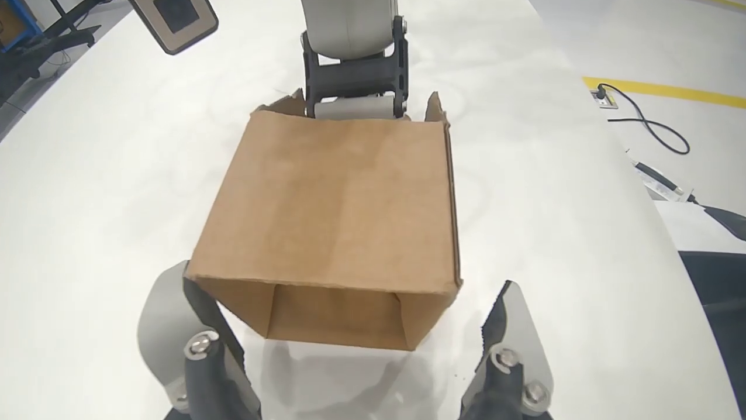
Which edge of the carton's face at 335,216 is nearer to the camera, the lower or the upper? The lower edge.
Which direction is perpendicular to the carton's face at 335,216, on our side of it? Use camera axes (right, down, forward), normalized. (0.02, -0.62, -0.79)
